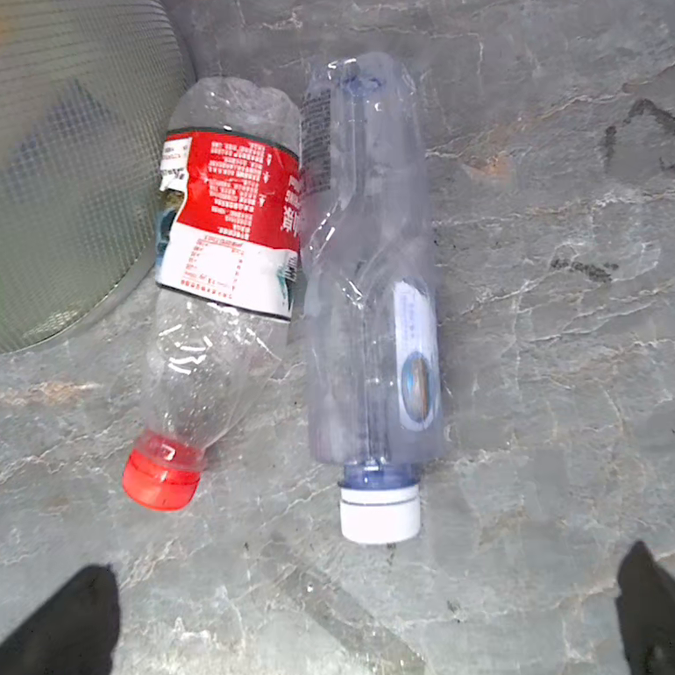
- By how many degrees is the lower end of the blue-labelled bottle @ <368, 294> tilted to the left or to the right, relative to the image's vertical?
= 3 degrees right
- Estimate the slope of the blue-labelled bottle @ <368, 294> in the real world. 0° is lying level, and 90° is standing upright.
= 2 degrees
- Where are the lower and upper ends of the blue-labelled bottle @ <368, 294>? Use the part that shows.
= <380, 543> and <356, 54>
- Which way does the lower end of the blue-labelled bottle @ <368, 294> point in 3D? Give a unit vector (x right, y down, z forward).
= x=0.05, y=1.00, z=-0.01
